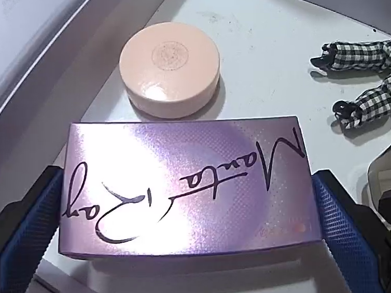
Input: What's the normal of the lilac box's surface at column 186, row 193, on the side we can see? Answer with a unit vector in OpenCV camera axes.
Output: (0.06, -0.38, -0.92)
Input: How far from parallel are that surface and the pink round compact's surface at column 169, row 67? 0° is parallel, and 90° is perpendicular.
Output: 3 deg
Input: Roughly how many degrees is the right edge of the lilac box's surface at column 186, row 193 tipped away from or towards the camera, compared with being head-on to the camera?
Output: 2 deg away from the camera
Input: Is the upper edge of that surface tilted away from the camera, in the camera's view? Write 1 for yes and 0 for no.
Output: 1
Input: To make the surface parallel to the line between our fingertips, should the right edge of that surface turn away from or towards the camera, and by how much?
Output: turn it 1 deg towards the camera
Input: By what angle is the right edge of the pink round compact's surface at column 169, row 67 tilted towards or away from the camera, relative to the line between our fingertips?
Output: 0 deg
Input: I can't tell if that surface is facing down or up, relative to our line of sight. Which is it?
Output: up
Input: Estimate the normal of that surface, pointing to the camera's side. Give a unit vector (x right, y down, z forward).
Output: (0.04, -0.33, -0.94)
